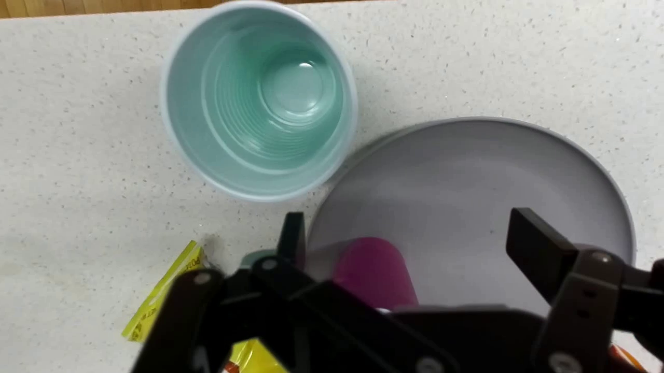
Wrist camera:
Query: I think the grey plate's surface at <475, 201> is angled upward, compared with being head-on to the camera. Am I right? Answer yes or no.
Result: no
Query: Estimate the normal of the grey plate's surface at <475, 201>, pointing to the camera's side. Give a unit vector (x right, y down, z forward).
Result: (-0.09, 0.34, -0.94)
